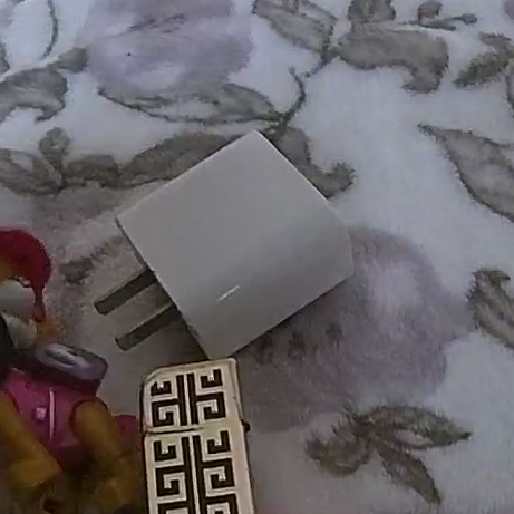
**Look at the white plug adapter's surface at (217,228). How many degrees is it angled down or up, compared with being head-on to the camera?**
36 degrees up.

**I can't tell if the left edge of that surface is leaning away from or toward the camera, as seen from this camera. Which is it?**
Away from the camera.

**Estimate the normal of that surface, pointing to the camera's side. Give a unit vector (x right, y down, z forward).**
(-0.19, -0.53, -0.83)

